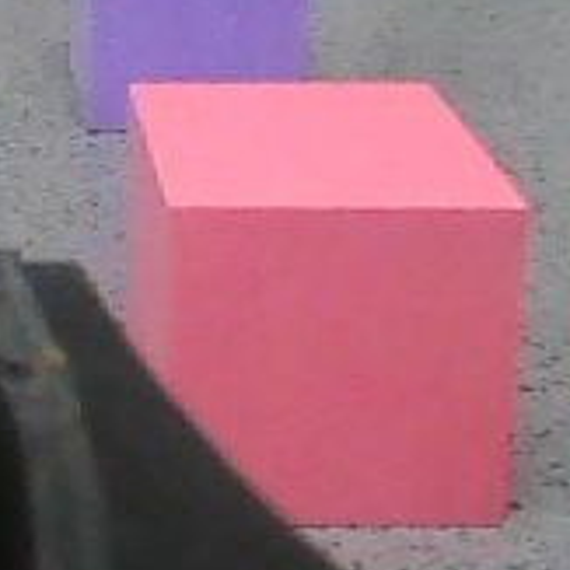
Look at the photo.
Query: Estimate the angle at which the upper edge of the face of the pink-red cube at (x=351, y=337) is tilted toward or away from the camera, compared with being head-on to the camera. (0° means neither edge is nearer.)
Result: toward by 30 deg
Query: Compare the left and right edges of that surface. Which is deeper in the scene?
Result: right
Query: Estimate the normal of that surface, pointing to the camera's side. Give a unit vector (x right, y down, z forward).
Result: (0.15, 0.46, -0.87)
